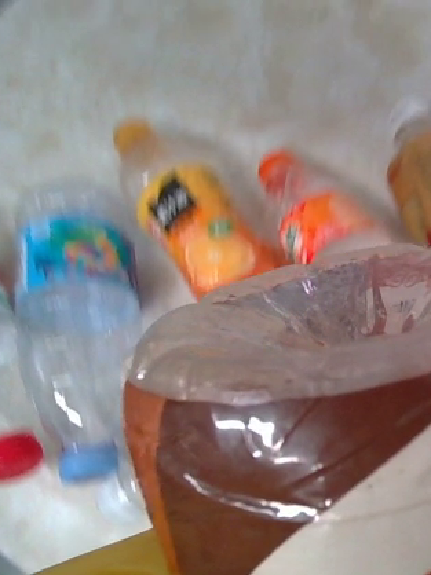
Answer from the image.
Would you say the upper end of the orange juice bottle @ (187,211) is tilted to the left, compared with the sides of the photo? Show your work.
Ends: upper (121,123); lower (245,290)
Result: Yes.
